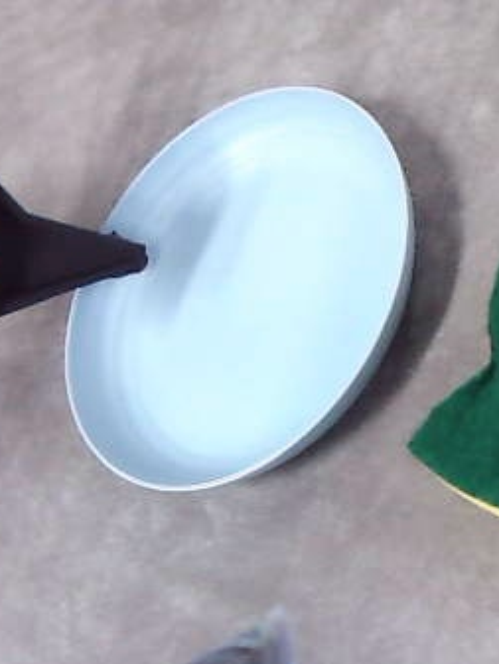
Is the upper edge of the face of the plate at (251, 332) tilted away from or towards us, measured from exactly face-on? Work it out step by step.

Normal (right, down, forward): x=-0.67, y=-0.37, z=-0.65
Result: away from us

